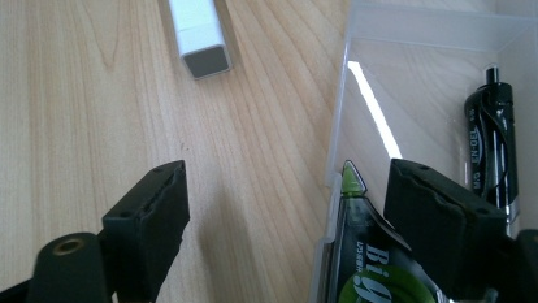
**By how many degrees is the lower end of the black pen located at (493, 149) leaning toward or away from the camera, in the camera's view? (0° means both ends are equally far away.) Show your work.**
Ends: lower (504, 233); upper (483, 68)
Axis, upper to lower (right, down, forward): (-0.06, 0.97, -0.24)
Result: Toward by 14 deg.

